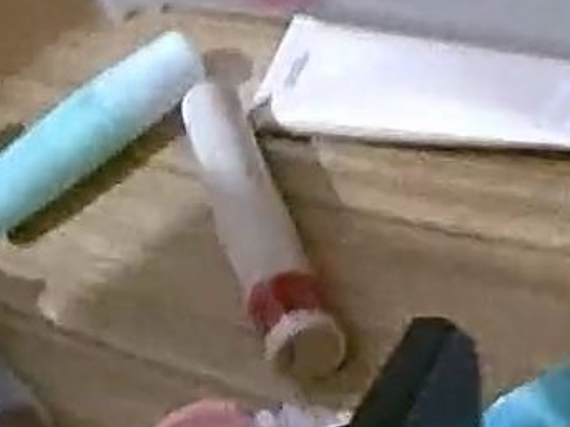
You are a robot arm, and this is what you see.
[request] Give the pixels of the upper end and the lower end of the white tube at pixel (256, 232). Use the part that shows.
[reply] (200, 81) and (320, 381)
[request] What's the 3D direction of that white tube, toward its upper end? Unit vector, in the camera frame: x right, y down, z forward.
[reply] x=-0.27, y=-0.61, z=0.75
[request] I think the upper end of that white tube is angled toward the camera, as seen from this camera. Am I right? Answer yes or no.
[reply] No.
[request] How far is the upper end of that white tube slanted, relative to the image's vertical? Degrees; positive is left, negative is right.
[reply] 22
